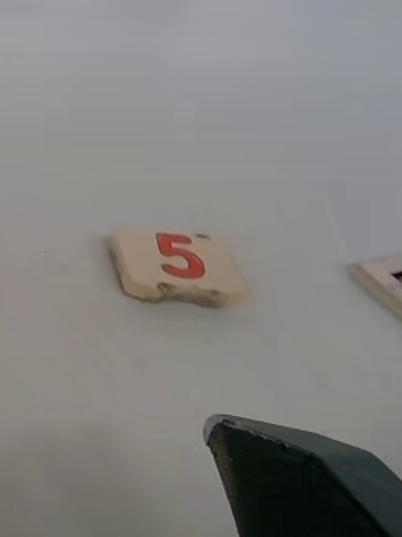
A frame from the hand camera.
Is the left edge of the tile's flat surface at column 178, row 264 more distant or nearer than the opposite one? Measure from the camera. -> Nearer.
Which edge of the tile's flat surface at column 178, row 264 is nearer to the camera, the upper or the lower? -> Lower.
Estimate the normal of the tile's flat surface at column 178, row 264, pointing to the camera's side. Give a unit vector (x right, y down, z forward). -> [0.39, -0.76, -0.52]
